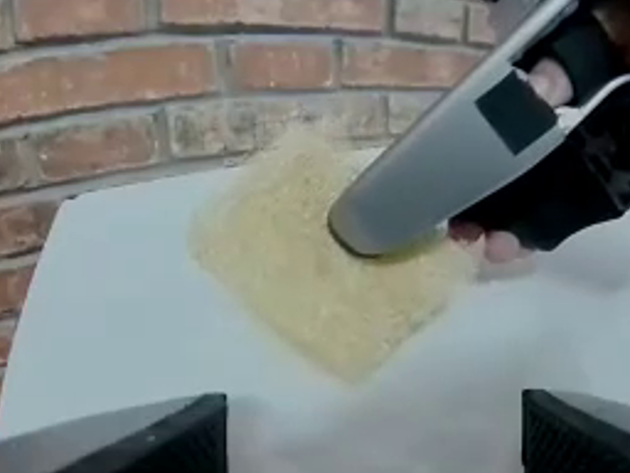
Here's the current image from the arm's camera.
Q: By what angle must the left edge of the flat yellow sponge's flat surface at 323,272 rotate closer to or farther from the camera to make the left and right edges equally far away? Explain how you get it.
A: Normal (right, down, forward): [0.12, -0.17, -0.98]
Result: turn it farther from the camera by 8°
